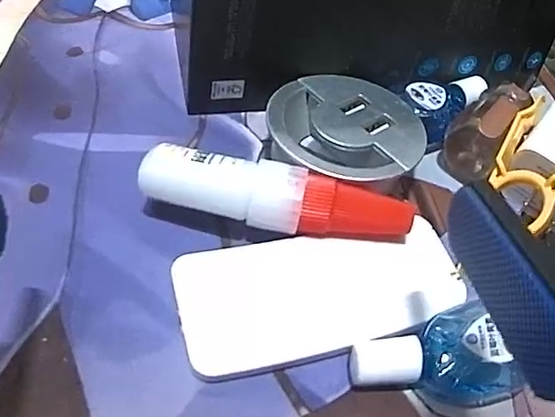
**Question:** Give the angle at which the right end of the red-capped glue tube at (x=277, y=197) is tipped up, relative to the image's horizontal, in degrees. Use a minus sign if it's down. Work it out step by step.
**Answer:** Ends: right (x=414, y=220); left (x=140, y=166)
Result: -11

